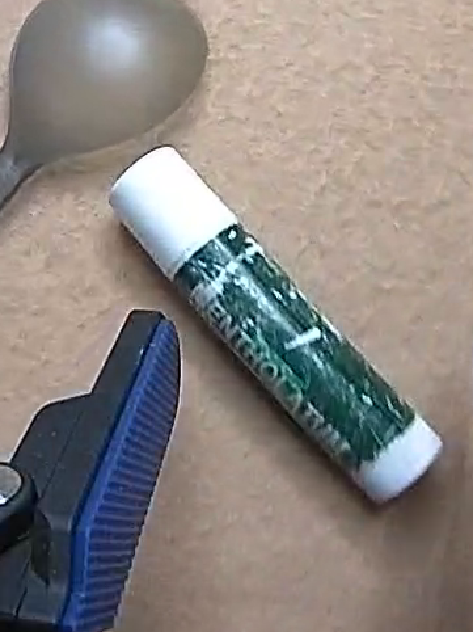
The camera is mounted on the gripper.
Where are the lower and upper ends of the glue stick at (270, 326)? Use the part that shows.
(412, 483) and (134, 163)
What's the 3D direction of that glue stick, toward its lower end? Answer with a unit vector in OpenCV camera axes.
[0.64, 0.76, -0.08]
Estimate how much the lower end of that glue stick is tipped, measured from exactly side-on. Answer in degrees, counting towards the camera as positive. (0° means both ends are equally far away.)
3
